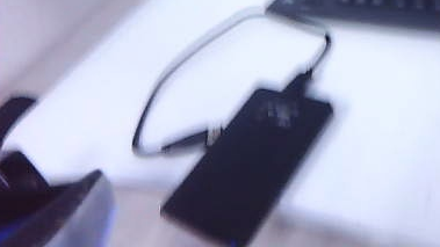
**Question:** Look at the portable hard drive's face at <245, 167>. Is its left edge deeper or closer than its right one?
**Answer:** Deeper

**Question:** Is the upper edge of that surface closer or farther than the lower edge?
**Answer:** Farther

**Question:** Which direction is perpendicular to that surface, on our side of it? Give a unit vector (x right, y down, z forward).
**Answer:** (-0.50, -0.63, -0.60)

